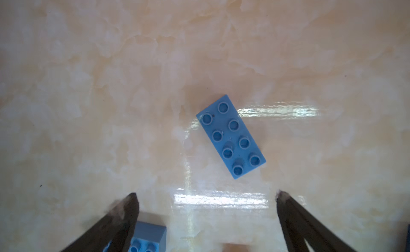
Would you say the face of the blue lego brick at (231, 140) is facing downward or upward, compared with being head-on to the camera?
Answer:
down
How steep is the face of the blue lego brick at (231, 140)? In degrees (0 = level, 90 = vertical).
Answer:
4°
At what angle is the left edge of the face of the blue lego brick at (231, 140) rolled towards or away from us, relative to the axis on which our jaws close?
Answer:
6° away
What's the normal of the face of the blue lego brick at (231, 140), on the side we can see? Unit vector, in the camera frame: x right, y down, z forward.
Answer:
(-0.11, 0.08, -0.99)
